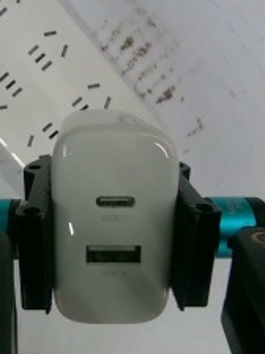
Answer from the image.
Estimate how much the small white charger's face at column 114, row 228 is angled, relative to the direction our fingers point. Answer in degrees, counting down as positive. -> -4
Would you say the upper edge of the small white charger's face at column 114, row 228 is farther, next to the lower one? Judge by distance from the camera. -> no
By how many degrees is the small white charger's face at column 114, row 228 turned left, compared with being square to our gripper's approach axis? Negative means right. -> 1
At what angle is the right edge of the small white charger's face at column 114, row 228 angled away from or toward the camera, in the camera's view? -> 7 degrees away
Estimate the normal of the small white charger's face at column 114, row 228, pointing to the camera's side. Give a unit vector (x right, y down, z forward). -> [0.17, 0.27, -0.95]
